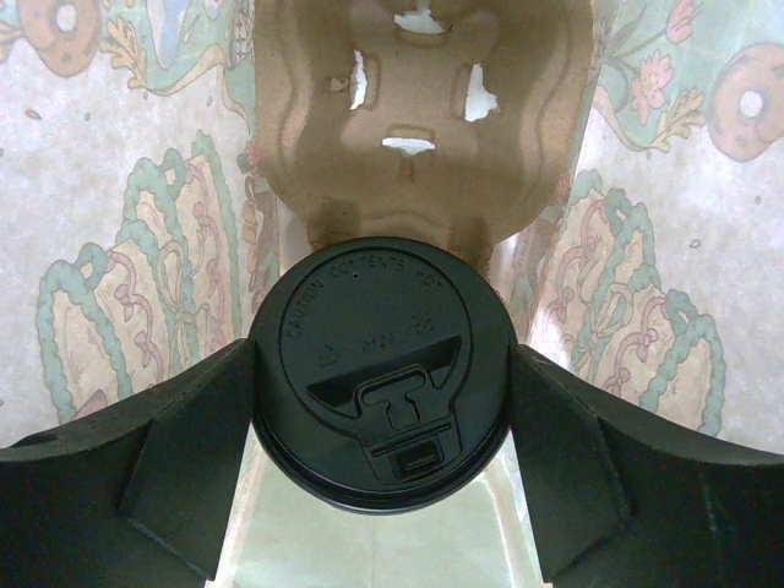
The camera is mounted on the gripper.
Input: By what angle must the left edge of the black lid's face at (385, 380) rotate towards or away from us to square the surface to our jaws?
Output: Turn it 1 degree away from us
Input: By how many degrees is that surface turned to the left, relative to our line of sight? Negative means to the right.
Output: -1
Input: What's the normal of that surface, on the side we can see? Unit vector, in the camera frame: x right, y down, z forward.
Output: (0.04, -0.28, -0.96)
